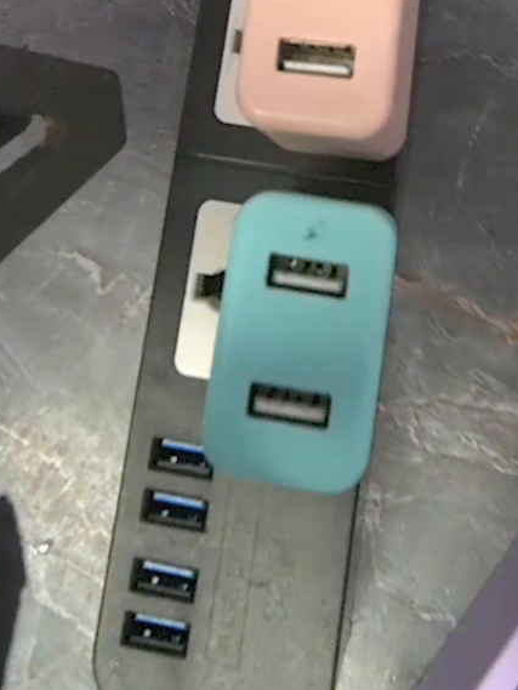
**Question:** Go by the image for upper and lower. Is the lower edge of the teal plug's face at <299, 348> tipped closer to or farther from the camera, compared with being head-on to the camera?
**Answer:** farther

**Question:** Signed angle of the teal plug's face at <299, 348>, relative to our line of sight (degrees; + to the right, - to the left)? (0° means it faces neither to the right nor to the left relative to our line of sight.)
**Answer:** -7

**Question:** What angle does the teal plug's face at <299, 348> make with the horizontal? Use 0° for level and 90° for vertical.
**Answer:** 2 degrees

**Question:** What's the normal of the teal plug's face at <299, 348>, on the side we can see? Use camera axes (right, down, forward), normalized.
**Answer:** x=-0.17, y=0.14, z=-0.97

